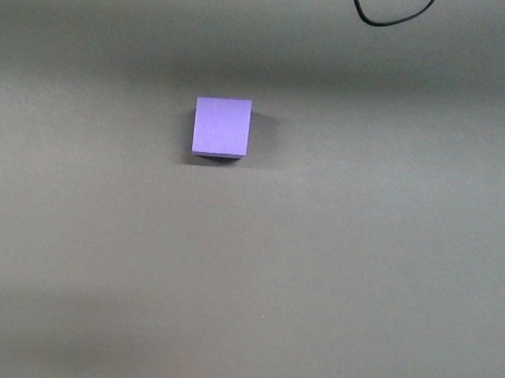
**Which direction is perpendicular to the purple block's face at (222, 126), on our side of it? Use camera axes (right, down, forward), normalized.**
x=0.01, y=0.04, z=-1.00

